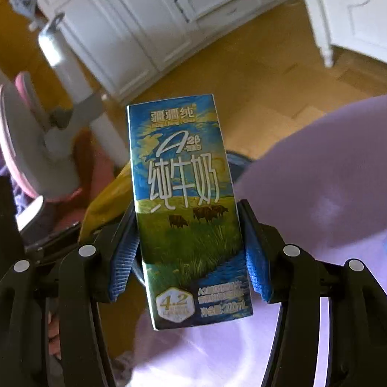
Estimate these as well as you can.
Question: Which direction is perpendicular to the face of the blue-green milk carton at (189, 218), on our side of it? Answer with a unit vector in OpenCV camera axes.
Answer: (0.03, -0.19, -0.98)

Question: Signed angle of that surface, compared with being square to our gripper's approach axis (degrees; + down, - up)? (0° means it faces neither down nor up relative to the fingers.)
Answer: -36

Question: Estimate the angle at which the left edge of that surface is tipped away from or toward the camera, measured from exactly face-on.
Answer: toward by 1°

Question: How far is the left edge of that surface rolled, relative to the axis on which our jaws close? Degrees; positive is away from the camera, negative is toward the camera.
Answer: 0

